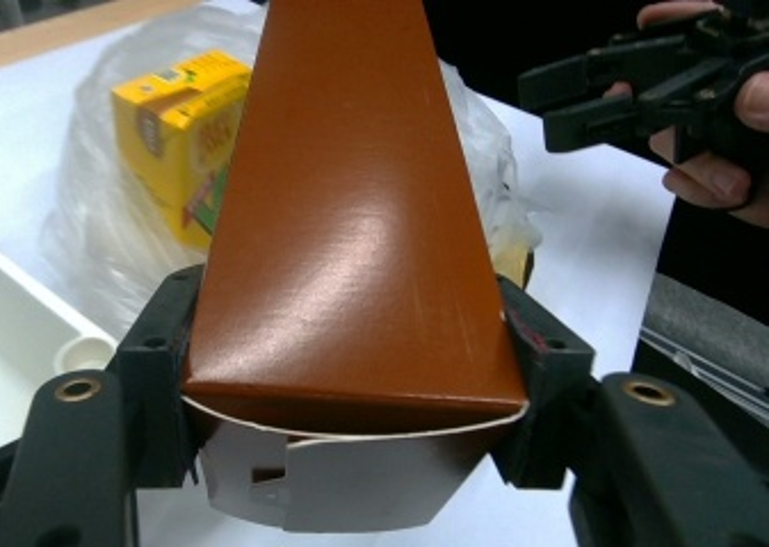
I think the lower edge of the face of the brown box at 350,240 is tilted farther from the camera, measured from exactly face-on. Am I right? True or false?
False.
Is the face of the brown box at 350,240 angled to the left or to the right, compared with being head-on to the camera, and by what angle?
10° to the right.
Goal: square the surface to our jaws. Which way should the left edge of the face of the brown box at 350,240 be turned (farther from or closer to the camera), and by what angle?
Turn it 1° farther from the camera.
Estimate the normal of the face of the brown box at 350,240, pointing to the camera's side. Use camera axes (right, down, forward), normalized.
(0.18, -0.62, -0.76)
